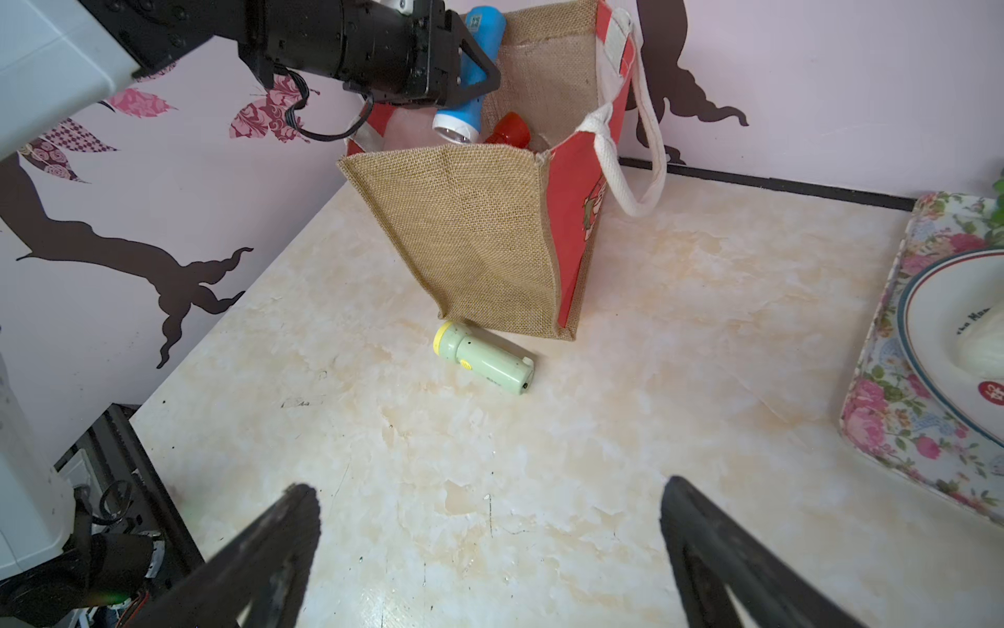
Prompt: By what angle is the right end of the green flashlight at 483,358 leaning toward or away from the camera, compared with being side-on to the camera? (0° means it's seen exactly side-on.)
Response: toward by 22°

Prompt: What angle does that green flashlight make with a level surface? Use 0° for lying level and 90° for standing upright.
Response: 6°

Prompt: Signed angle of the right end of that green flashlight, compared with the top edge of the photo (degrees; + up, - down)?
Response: -28

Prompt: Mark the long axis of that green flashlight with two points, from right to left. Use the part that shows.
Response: 530,383 and 436,333

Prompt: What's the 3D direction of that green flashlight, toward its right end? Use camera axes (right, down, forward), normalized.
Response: [0.85, 0.37, -0.37]

